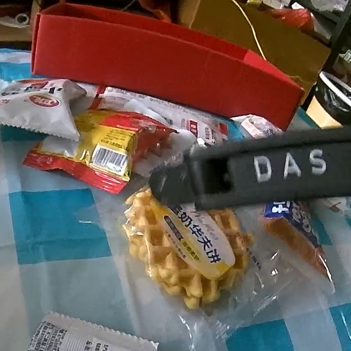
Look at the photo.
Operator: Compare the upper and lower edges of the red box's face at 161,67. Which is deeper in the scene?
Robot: lower
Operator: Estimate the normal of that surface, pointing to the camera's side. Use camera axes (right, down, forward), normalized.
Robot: [0.12, 0.56, -0.82]
